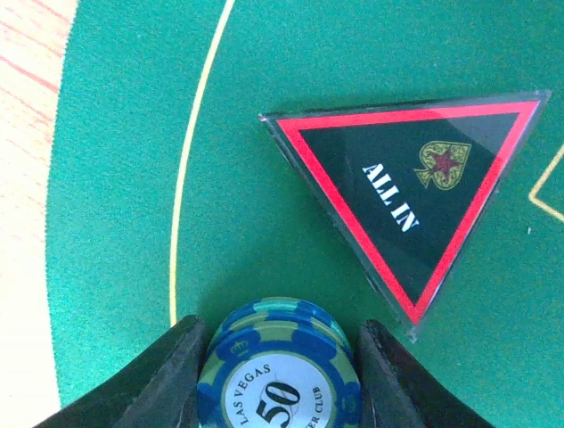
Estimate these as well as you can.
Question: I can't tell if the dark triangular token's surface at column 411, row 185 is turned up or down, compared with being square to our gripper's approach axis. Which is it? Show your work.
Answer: Normal (right, down, forward): x=0.00, y=0.15, z=-0.99
Fingers: x=0.01, y=-0.44, z=0.90
Result: up

